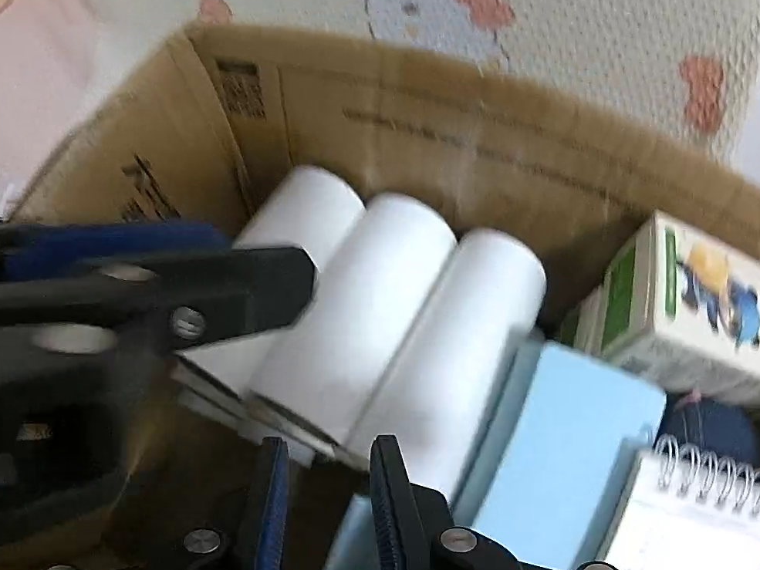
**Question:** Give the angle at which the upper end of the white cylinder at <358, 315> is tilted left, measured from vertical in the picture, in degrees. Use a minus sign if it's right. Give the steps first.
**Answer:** Ends: upper <421, 203>; lower <295, 428>
Result: -29

